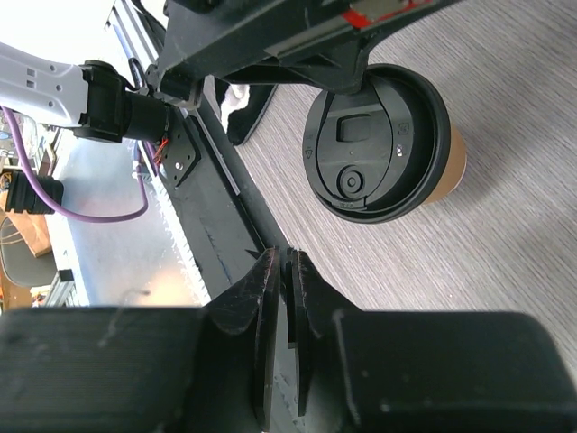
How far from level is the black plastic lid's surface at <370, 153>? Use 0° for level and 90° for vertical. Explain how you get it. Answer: Normal (right, down, forward): (-0.71, 0.08, -0.70)
Up: (-0.65, -0.01, -0.76)
Result: 7°.
